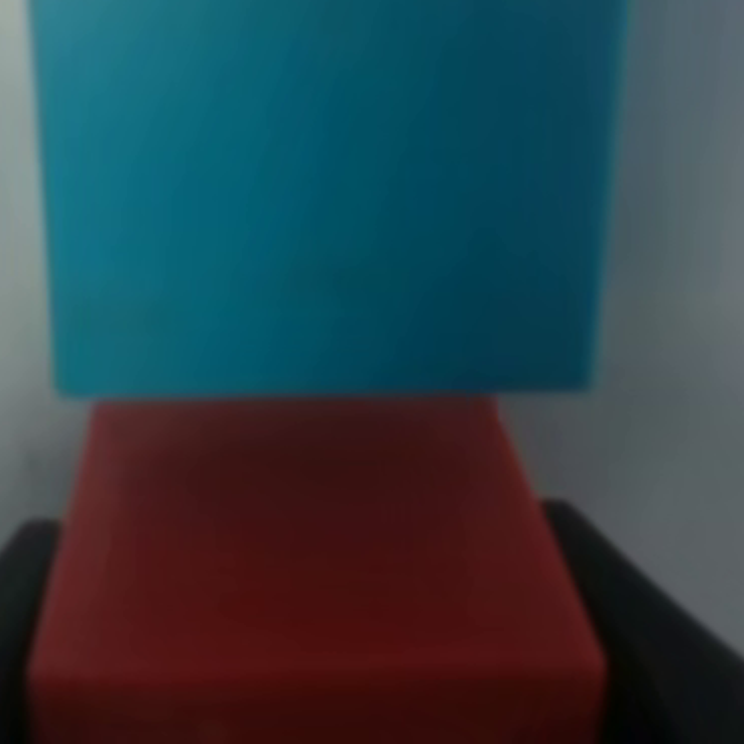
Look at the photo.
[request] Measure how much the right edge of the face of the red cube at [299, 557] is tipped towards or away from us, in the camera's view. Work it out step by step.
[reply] Normal (right, down, forward): [0.06, -0.84, -0.55]
Result: 3 deg away
